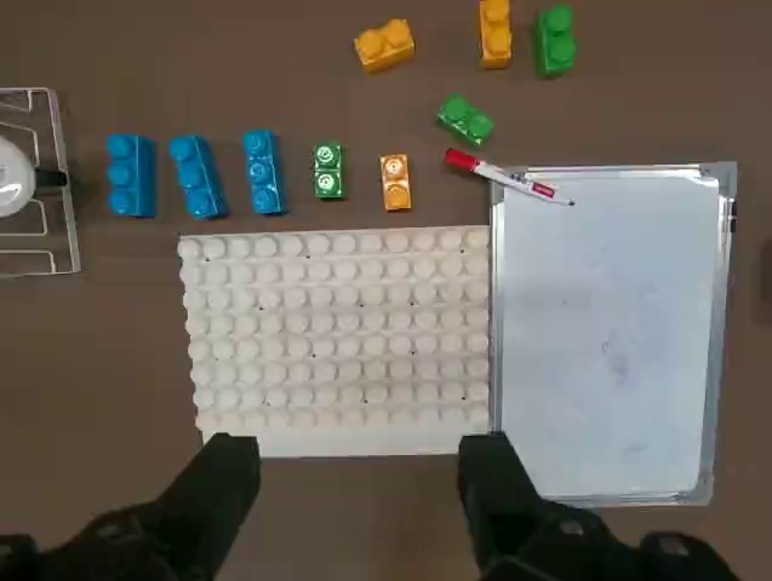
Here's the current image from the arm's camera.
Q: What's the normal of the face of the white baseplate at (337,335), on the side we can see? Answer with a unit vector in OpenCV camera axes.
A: x=-0.04, y=0.14, z=-0.99
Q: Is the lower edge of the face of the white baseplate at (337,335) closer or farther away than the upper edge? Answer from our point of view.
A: farther away
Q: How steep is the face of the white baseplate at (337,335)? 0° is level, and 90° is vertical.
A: 1°
